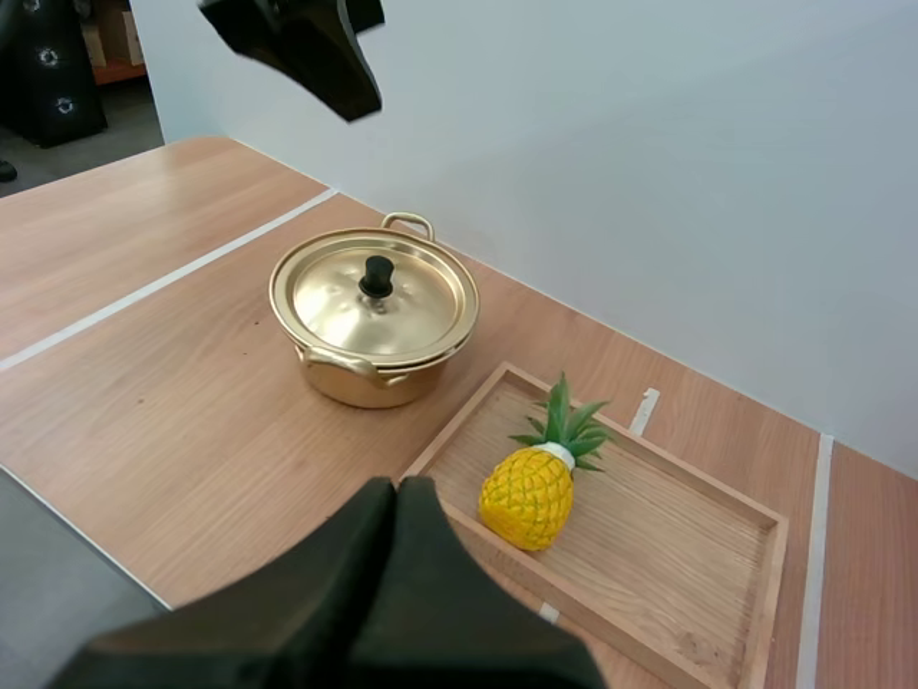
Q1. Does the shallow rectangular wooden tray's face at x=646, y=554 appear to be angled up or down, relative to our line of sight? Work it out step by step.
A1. Normal (right, down, forward): [0.16, -0.71, -0.68]
Result: Up

